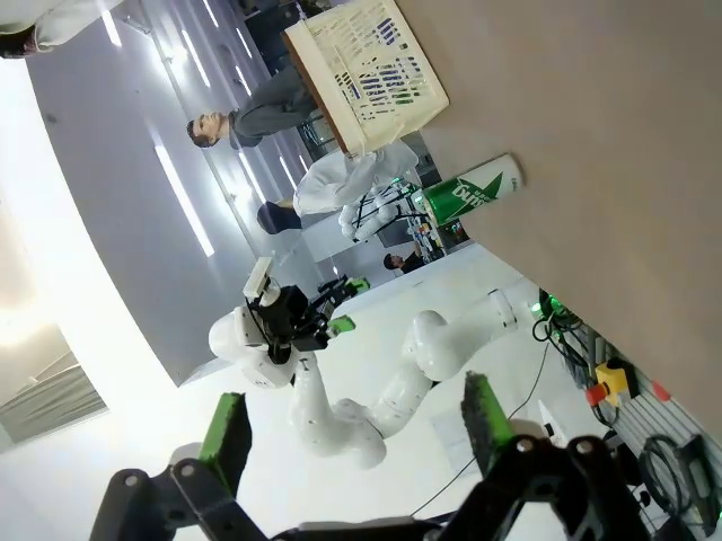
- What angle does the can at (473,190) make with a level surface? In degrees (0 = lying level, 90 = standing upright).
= 87 degrees
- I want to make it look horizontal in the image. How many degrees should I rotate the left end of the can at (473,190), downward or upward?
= turn it 25 degrees up
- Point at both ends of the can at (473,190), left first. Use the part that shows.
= (426,211) and (519,169)
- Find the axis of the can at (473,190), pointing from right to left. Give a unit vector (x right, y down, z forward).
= (-0.89, 0.42, 0.16)
